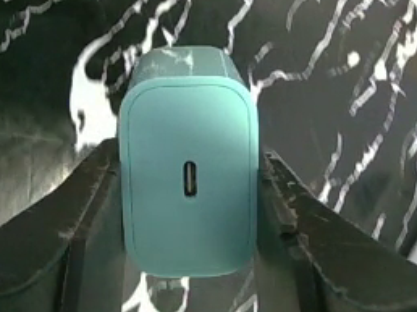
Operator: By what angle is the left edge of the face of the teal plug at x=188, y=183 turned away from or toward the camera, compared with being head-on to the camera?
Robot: Toward by 1 degree.
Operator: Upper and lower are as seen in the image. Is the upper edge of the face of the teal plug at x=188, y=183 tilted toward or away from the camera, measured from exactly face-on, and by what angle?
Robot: Toward by 22 degrees.
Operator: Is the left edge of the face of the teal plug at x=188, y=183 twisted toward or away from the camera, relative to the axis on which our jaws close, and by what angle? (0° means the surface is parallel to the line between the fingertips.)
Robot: Toward by 2 degrees.
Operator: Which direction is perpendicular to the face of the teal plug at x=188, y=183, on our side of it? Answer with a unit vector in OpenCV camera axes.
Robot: x=0.05, y=0.33, z=-0.94
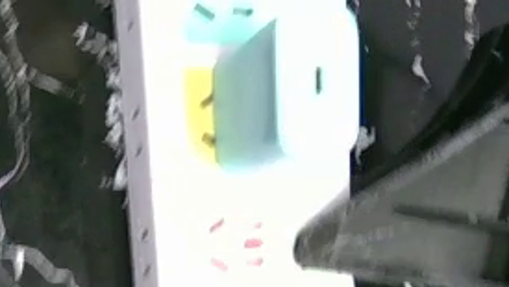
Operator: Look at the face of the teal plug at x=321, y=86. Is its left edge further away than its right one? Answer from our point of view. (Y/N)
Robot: N
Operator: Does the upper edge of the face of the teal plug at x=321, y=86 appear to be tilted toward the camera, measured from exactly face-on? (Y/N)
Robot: N
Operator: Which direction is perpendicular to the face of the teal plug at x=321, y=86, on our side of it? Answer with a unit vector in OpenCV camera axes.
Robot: x=0.40, y=-0.21, z=-0.89
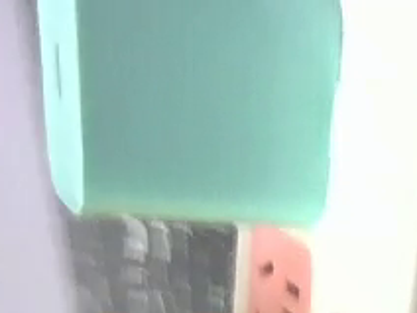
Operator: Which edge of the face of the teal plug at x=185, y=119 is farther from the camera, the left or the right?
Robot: Right.
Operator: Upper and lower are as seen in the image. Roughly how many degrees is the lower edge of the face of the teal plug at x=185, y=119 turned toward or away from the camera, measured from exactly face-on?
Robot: Away by 6 degrees.
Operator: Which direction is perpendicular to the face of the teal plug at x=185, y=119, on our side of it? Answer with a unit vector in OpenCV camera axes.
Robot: x=0.28, y=0.13, z=-0.95
